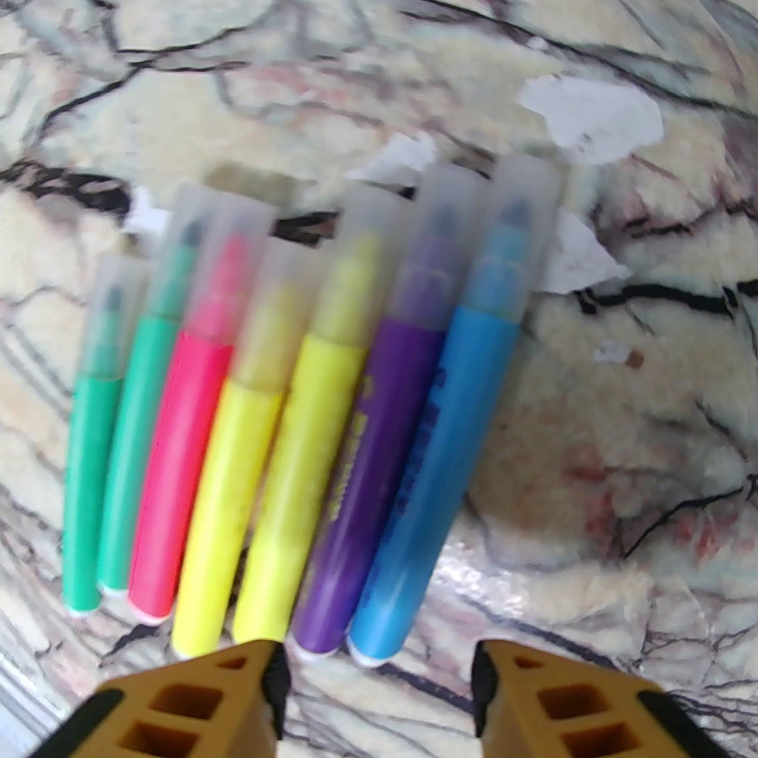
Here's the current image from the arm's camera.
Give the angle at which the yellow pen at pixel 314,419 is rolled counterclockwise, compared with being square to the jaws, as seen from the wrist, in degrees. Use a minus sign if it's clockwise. -18
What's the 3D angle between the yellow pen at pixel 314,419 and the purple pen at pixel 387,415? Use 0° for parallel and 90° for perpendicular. 1°
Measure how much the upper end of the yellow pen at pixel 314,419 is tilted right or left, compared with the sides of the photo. right by 15°
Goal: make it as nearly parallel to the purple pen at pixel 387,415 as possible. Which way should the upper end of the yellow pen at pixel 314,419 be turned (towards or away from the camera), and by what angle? turn it away from the camera by 1°
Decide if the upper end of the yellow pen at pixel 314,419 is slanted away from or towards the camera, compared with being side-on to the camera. towards
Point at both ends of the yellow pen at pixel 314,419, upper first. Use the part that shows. 380,189 and 256,647
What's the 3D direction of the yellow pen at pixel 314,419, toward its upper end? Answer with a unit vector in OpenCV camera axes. [0.28, -0.95, -0.15]
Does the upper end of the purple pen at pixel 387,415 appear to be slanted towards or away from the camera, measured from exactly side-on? towards
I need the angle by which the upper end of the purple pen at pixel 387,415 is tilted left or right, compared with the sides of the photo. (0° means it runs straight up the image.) right by 17°
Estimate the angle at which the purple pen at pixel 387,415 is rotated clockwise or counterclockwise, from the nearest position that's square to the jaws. clockwise by 19°
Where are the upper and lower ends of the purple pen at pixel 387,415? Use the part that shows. 462,167 and 308,659
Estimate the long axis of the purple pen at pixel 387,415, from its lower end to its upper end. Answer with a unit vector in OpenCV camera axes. [0.29, -0.95, -0.13]
